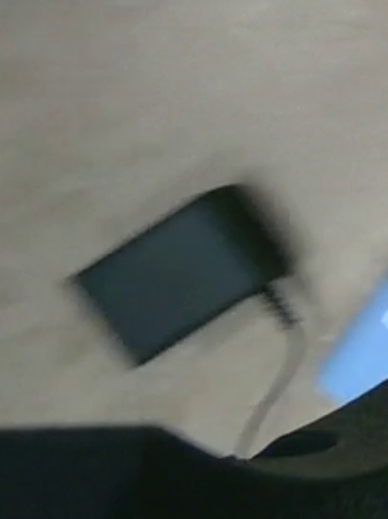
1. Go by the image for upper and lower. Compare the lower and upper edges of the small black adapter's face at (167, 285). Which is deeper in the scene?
lower
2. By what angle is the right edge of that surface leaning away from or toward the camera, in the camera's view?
26° toward
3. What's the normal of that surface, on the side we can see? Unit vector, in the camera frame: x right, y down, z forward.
(-0.41, 0.19, -0.89)
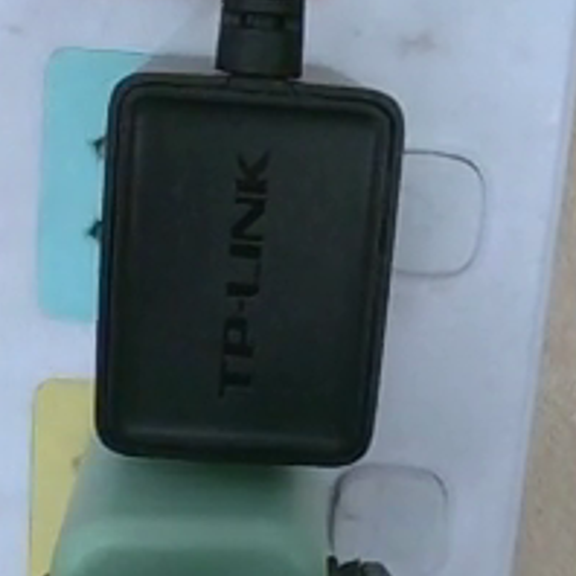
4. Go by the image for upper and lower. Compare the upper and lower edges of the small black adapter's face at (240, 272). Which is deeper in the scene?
lower
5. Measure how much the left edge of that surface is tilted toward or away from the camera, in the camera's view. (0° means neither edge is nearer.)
0°
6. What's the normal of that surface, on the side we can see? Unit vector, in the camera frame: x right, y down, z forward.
(0.04, 0.17, -0.98)
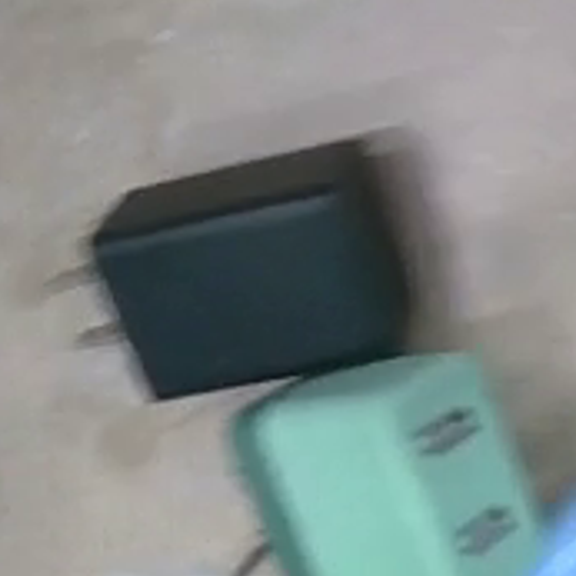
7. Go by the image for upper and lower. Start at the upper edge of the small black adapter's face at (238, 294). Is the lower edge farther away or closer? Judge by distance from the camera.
farther away
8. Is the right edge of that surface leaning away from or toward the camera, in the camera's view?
toward
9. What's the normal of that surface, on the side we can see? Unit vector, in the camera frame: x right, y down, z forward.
(-0.27, 0.28, -0.92)
